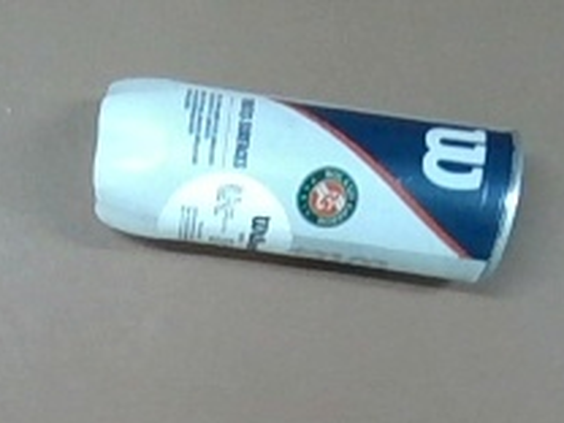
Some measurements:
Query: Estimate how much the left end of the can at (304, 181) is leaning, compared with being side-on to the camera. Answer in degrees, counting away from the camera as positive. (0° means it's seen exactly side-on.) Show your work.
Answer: Ends: left (95, 149); right (515, 213)
Axis, right to left (right, down, forward): x=-0.99, y=-0.15, z=-0.04
Result: -4
